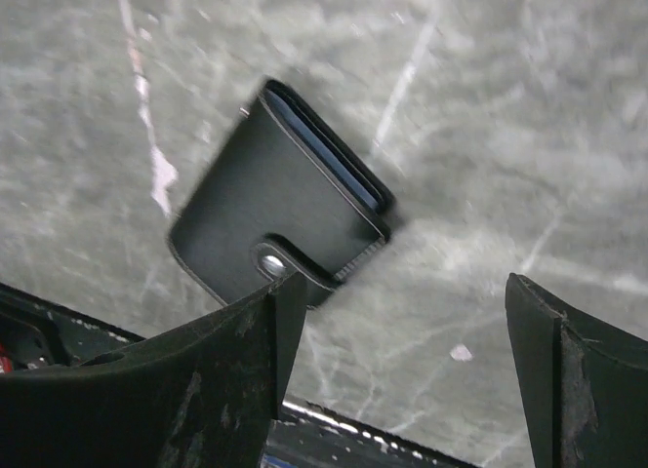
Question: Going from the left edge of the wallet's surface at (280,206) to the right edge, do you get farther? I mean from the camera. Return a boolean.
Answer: false

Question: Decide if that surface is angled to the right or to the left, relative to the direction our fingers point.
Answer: to the left

